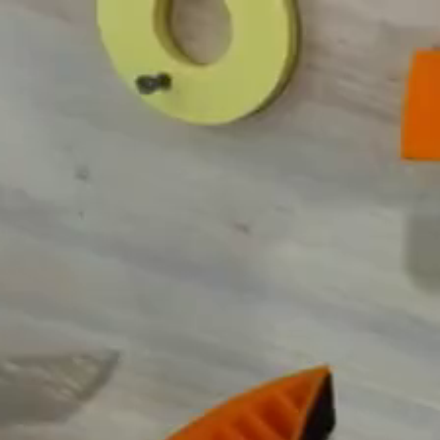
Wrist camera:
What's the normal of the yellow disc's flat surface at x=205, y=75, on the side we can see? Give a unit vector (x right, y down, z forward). [-0.36, 0.25, -0.90]
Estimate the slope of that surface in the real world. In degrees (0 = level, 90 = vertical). 0 deg
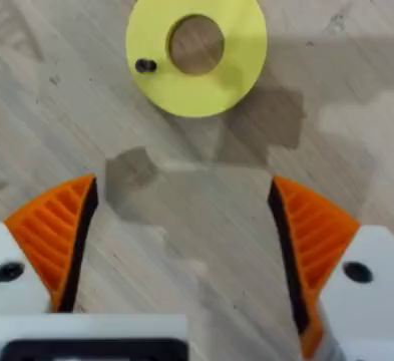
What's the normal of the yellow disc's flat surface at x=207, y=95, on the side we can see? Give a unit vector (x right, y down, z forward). [-0.08, 0.29, -0.95]
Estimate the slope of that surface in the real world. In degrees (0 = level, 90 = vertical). 0 deg
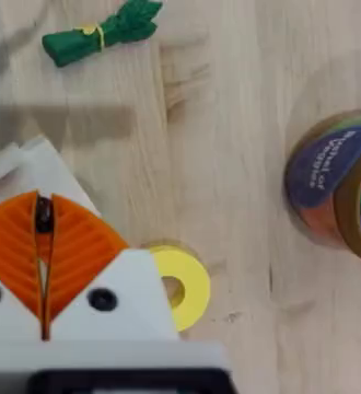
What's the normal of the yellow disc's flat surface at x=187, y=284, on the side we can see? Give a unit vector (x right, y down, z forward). [0.39, 0.17, -0.91]
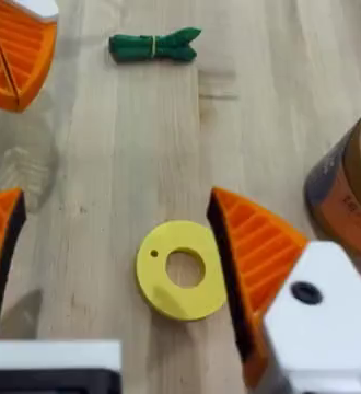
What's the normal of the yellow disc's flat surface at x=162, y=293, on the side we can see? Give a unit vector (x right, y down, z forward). [0.26, -0.39, -0.88]
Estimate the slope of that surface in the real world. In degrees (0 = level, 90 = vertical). 1 deg
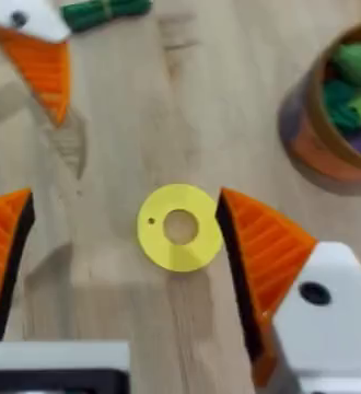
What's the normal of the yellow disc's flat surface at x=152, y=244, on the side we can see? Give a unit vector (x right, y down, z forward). [0.20, -0.18, -0.96]
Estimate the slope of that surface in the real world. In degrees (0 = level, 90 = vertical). 1 deg
